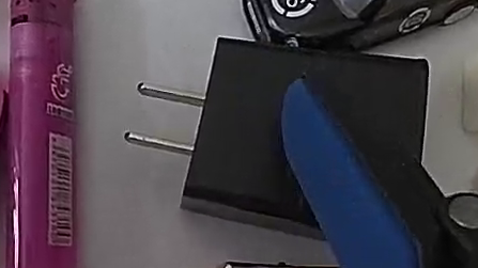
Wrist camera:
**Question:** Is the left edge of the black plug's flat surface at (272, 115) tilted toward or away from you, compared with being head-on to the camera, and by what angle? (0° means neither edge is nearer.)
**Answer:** 6° toward me

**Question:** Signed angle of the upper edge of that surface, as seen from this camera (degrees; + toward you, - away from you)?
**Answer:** -14

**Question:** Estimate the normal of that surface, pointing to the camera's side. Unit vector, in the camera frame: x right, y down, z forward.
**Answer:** (0.06, -0.21, -0.98)

